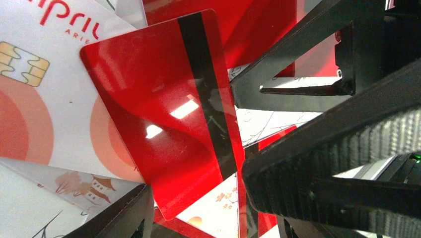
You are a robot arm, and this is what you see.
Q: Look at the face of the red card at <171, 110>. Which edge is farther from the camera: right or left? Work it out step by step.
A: Normal (right, down, forward): (0.53, 0.30, -0.79)
Result: the right edge
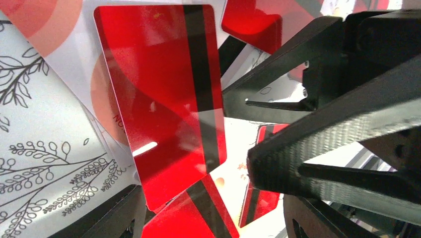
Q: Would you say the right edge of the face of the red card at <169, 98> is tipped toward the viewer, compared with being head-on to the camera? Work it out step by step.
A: Normal (right, down, forward): (0.65, 0.25, -0.72)
Result: nope
